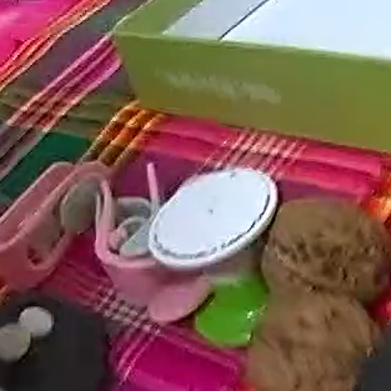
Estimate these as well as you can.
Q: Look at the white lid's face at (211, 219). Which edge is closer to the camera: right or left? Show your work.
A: Normal (right, down, forward): [-0.38, -0.75, -0.54]
Result: Right
